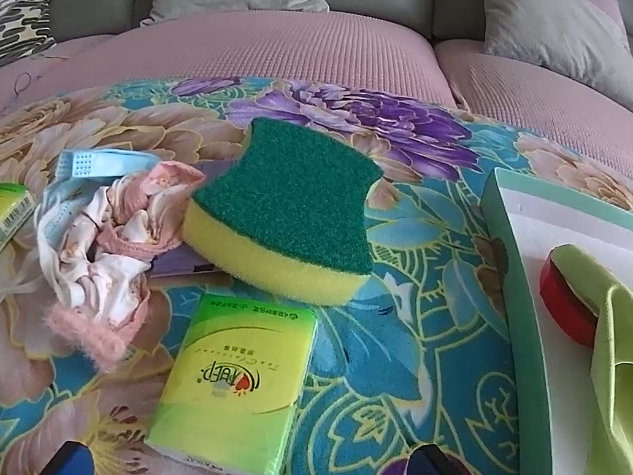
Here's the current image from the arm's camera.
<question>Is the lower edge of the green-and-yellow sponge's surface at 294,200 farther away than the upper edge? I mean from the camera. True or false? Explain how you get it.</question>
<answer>Normal (right, down, forward): x=0.35, y=-0.66, z=-0.66
Result: False.</answer>
